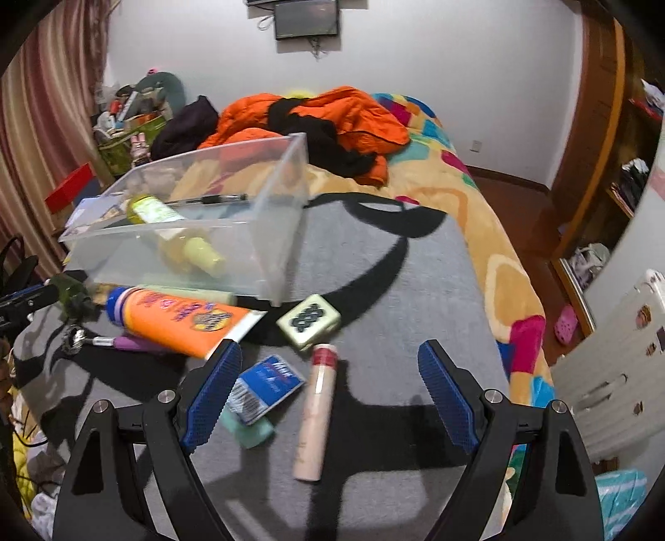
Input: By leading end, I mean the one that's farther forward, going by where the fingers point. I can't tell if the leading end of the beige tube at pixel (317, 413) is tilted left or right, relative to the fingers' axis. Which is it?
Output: right
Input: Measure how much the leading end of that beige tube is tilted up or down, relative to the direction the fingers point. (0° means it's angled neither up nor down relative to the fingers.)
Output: up by 36 deg
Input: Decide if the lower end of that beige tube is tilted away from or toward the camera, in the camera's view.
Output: toward the camera
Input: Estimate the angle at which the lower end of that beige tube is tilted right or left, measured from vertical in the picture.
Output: left by 10 deg
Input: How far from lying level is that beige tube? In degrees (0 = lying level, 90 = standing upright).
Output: 0 deg
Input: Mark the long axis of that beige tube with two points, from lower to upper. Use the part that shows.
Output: (305, 482) and (328, 343)
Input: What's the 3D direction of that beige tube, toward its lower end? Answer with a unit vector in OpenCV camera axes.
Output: (-0.13, 0.76, -0.64)
